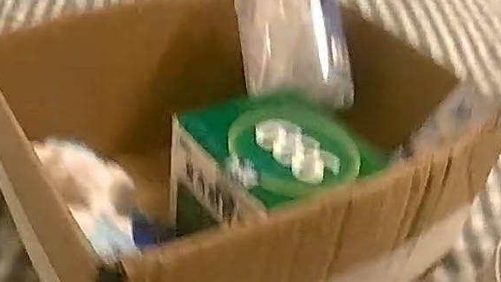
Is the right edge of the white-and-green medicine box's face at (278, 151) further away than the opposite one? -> yep
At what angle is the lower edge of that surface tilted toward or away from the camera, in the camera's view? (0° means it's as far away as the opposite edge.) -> 52° toward the camera
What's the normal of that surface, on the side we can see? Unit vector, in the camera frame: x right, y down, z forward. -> [0.12, -0.79, -0.60]
